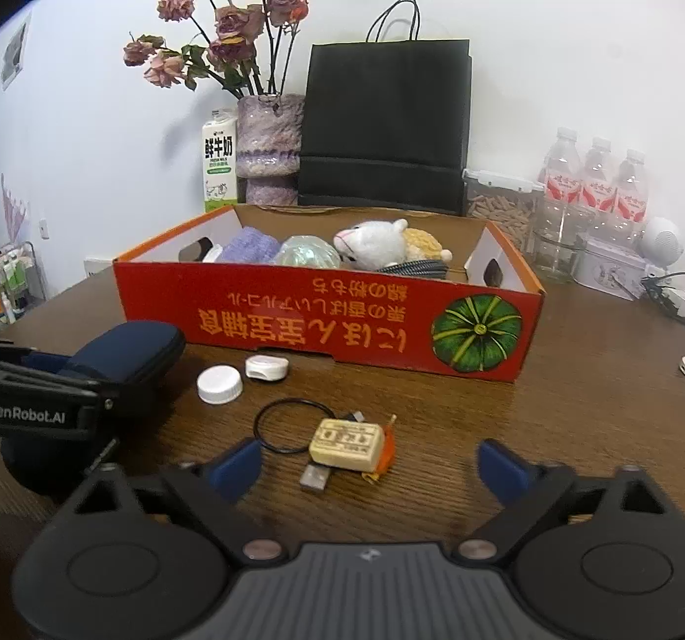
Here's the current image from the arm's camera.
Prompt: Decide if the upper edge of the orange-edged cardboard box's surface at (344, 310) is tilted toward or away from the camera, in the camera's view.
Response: toward

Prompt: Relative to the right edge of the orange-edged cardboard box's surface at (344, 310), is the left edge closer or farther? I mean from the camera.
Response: farther

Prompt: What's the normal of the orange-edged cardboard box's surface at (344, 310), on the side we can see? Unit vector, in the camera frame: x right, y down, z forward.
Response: x=-0.20, y=0.50, z=-0.84

